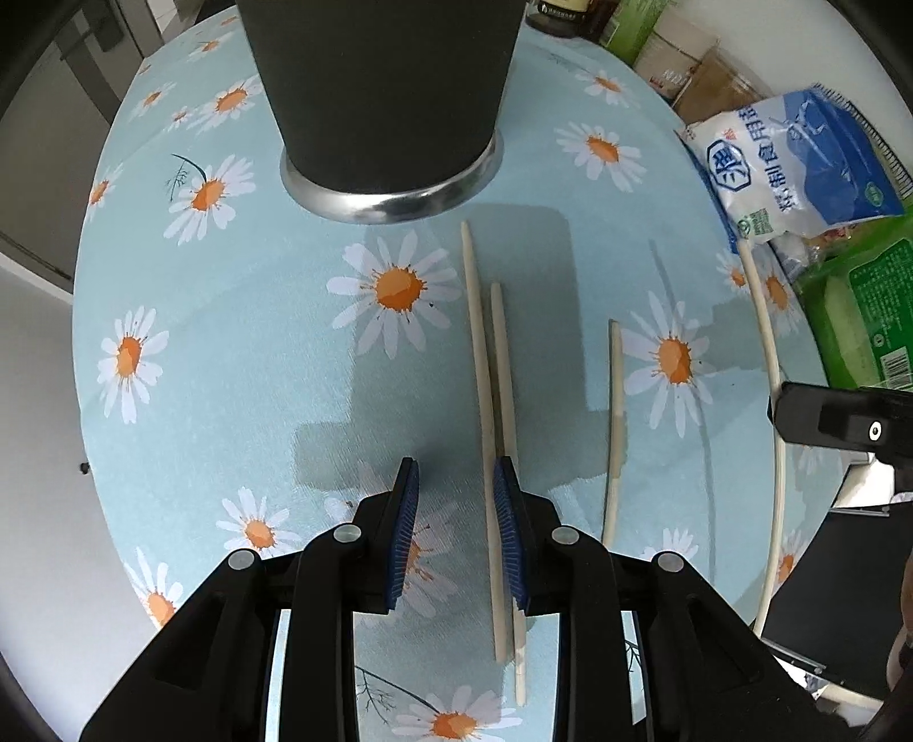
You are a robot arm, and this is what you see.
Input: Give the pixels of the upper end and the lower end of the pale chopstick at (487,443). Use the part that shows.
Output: (466,221) and (500,663)
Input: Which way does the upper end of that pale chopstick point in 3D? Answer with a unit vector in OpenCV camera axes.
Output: [-0.07, -0.98, 0.19]
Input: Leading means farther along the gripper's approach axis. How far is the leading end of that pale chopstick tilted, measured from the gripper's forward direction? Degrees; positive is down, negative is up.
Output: -65
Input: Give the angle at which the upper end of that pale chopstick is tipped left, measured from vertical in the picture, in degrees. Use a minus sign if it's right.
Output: 4
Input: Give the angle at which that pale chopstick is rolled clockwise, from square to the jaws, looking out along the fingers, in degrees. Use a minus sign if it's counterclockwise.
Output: -5
